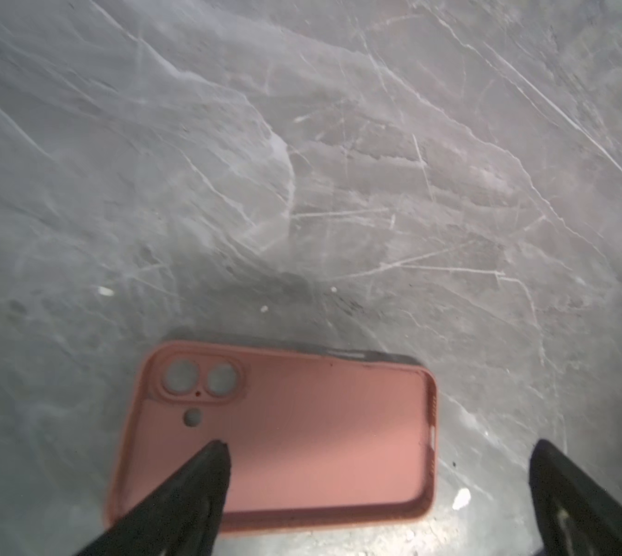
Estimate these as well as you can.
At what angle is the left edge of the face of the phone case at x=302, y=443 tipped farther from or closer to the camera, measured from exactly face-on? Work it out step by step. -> Normal (right, down, forward): (0.15, -0.26, -0.95)
Result: closer to the camera by 8 degrees
